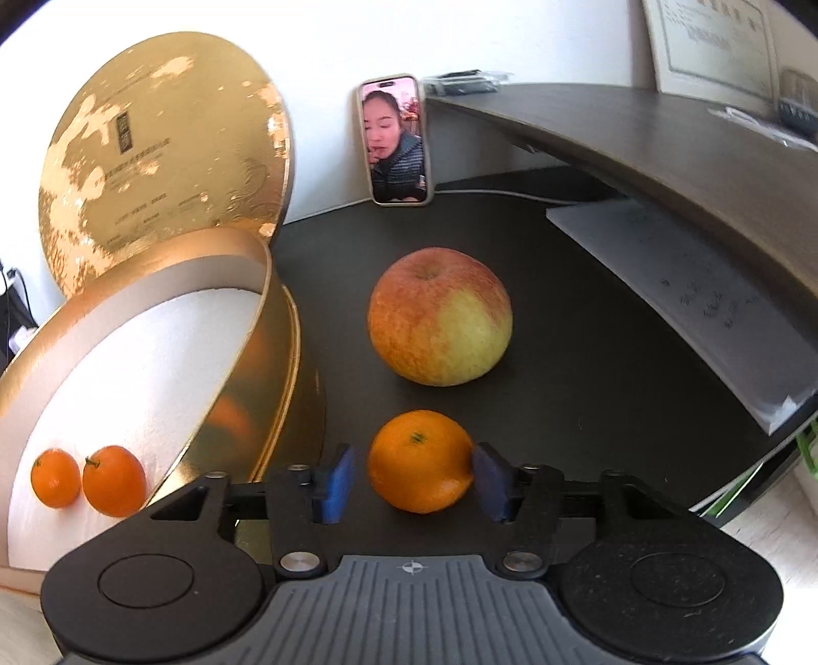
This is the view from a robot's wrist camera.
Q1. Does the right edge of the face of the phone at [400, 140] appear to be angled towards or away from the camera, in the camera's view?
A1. towards the camera

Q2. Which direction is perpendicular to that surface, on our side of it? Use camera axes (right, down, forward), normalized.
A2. x=-0.39, y=0.49, z=-0.78

